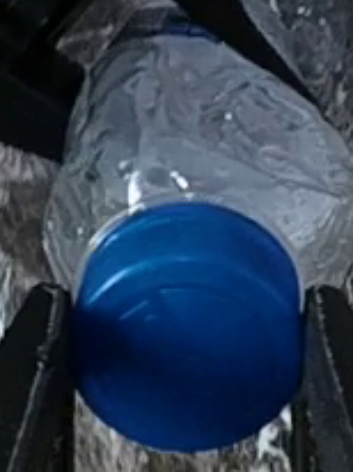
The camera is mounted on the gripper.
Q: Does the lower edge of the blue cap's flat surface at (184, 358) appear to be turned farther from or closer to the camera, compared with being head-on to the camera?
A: Farther.
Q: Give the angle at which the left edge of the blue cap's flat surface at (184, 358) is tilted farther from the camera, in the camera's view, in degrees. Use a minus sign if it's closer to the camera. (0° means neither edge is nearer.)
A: 2
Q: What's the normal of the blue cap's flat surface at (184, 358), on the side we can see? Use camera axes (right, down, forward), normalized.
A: [-0.04, 0.35, -0.94]
